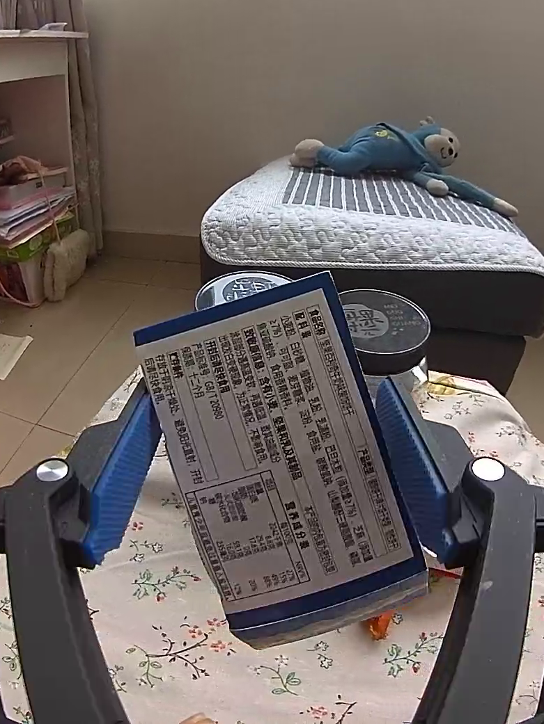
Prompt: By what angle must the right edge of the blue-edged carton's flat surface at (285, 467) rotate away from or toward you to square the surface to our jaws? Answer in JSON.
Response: {"turn": "away", "degrees": 2}

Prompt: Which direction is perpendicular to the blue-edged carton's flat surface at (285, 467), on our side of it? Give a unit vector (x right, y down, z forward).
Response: [-0.01, -0.12, -0.99]

